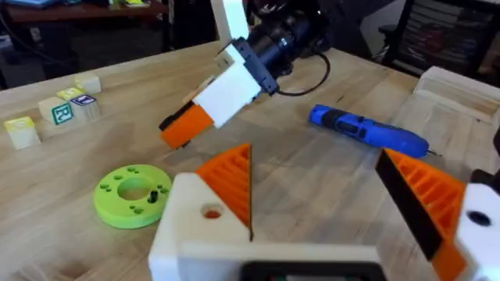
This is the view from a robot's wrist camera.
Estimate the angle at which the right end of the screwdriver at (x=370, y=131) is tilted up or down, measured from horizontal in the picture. 19 degrees down.
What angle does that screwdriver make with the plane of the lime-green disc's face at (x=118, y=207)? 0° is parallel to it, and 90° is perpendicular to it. 2 degrees.
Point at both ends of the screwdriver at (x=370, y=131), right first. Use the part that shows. (x=441, y=155) and (x=310, y=111)
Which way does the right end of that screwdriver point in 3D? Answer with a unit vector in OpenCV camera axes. [0.87, 0.36, -0.34]
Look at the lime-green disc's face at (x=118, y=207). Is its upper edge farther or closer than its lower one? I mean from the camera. Farther.
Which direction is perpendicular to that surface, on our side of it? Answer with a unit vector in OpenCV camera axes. [0.14, -0.80, -0.59]
